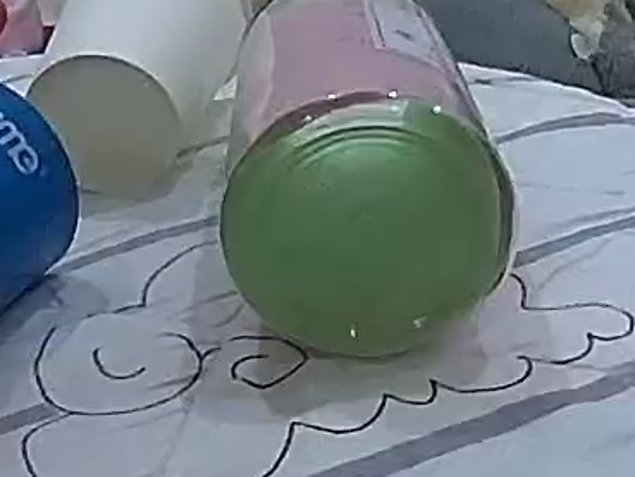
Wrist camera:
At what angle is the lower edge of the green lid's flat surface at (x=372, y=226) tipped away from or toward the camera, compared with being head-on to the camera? 21° away
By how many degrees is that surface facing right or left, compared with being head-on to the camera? 5° right
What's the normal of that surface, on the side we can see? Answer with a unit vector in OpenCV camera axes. [0.04, 0.37, -0.93]
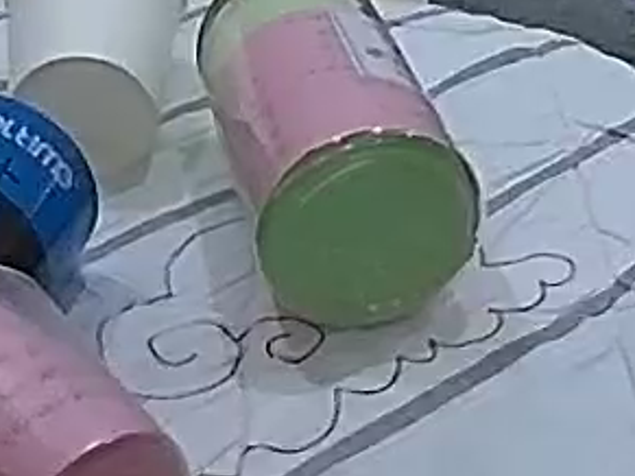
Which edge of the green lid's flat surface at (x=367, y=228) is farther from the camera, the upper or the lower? Lower
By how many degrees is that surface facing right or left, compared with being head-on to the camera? 14° right
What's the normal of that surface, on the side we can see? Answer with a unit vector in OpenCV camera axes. [0.18, 0.48, -0.86]
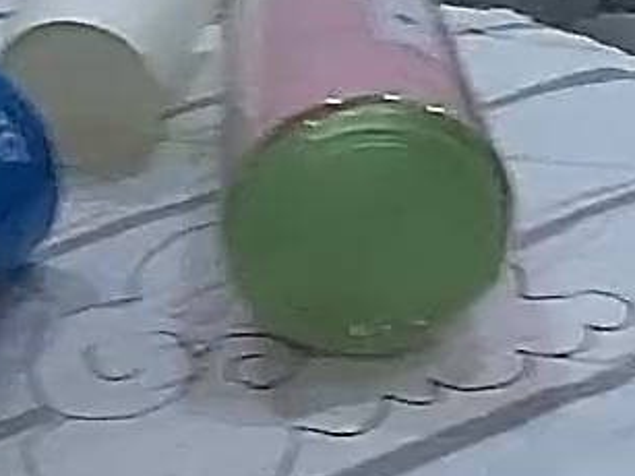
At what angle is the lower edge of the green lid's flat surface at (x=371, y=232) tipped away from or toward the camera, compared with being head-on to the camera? 26° away
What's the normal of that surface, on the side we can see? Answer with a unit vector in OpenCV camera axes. [0.08, 0.44, -0.90]
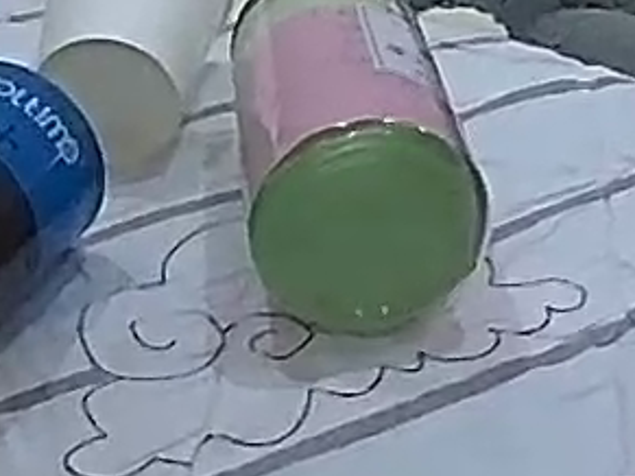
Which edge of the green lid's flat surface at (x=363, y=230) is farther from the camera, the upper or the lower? Lower
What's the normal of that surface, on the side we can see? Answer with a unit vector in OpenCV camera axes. [0.08, 0.45, -0.89]
